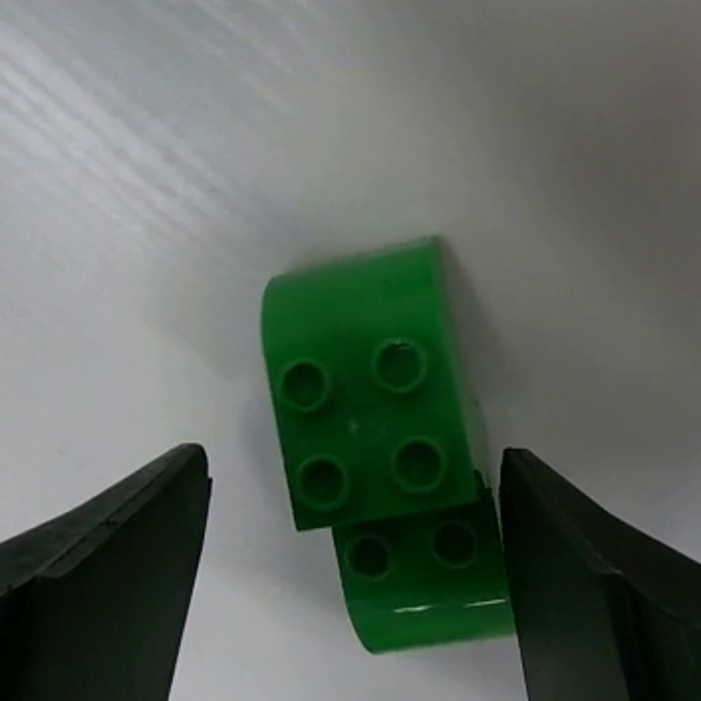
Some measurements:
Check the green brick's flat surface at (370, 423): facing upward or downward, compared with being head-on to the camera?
Down
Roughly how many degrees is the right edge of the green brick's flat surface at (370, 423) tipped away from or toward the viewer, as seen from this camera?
Toward by 6 degrees
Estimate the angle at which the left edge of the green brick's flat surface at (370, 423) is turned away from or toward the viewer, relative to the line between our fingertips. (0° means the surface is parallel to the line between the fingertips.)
Away by 4 degrees
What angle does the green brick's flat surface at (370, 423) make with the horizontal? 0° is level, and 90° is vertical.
22 degrees
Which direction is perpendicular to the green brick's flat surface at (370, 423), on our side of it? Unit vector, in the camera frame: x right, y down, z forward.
[-0.12, 0.11, -0.99]
